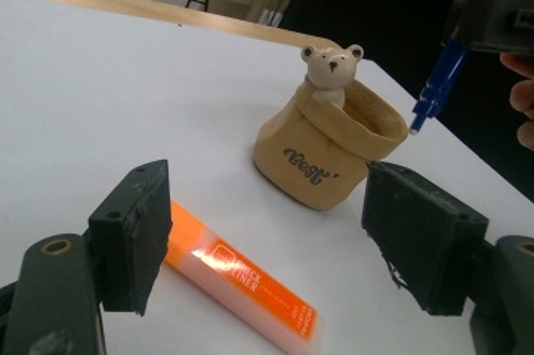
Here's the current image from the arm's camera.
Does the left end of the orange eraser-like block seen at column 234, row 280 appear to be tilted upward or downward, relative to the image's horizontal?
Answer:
Up.
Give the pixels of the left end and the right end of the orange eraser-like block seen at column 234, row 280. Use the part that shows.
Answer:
column 158, row 218 and column 320, row 348
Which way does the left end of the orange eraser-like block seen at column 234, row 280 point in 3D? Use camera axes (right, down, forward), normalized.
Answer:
[-0.79, -0.61, -0.02]
